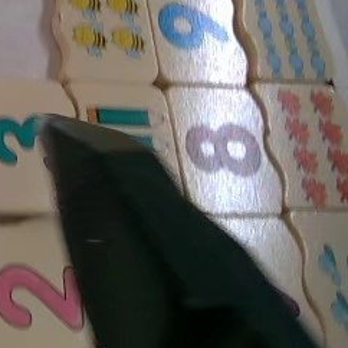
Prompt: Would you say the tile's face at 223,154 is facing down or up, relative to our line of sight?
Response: Up.

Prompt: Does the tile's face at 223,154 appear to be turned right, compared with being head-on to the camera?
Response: Yep.

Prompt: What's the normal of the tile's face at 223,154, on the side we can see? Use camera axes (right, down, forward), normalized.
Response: [0.54, -0.24, -0.81]

